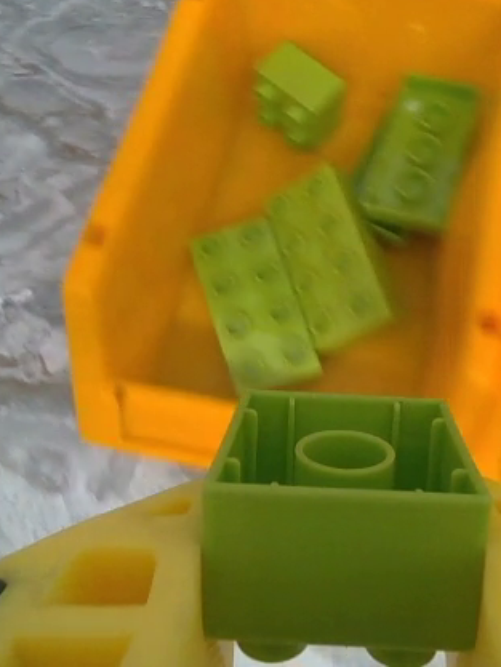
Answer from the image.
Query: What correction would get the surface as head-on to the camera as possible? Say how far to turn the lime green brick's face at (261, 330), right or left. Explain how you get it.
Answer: Normal (right, down, forward): (-0.11, -0.21, -0.97)
Result: Turn it right by 5 degrees.
